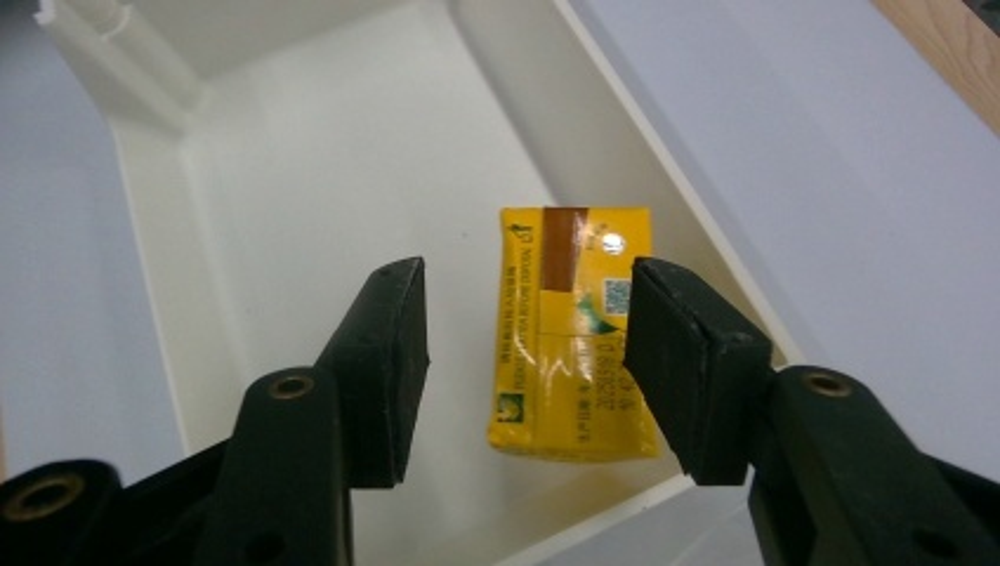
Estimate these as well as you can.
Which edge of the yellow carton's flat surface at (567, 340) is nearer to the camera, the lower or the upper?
Lower
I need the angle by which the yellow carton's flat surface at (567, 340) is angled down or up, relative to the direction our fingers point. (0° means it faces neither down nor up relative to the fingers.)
32 deg up
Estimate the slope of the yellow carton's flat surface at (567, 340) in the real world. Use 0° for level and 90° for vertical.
6 deg
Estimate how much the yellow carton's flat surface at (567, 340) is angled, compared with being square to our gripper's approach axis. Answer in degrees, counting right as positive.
-8
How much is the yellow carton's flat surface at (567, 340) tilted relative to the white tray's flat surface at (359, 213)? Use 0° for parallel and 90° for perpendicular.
5 deg
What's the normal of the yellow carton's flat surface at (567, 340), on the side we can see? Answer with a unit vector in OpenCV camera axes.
(-0.11, -0.25, -0.96)
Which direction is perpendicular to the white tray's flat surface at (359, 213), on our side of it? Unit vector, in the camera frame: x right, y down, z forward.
(-0.06, -0.33, -0.94)
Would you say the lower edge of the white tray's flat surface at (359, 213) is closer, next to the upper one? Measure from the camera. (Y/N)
Y
